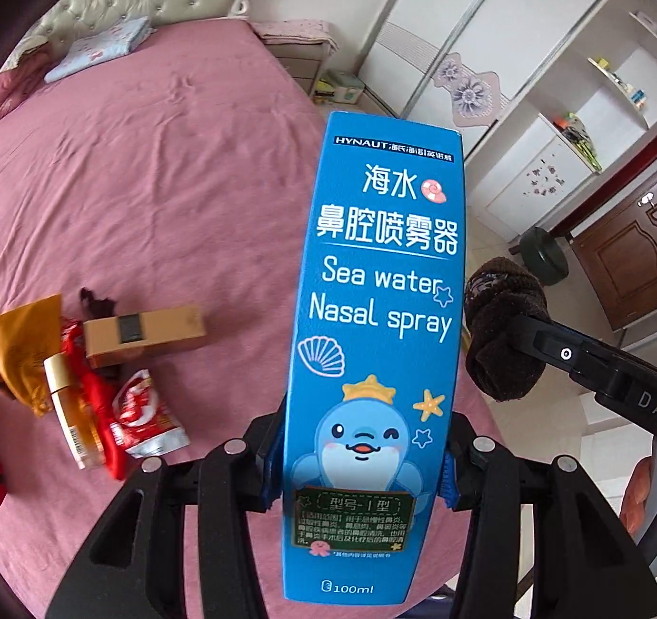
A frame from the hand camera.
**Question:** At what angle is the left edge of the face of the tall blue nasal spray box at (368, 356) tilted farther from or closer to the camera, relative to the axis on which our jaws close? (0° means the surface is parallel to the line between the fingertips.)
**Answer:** closer to the camera by 2 degrees

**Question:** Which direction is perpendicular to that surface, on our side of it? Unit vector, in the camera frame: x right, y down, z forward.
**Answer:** (-0.06, -0.09, -0.99)

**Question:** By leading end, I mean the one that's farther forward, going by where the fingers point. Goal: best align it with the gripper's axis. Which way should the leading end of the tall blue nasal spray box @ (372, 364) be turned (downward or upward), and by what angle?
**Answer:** turn it downward by 71 degrees

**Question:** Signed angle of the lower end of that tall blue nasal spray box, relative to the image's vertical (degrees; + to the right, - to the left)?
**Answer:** -8

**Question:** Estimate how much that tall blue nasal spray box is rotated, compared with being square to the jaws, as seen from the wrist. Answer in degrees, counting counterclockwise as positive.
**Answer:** -8

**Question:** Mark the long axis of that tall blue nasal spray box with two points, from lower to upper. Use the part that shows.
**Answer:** (334, 608) and (400, 115)

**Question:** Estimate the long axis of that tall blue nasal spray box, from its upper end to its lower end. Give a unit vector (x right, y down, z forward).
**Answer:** (-0.14, 0.99, -0.08)

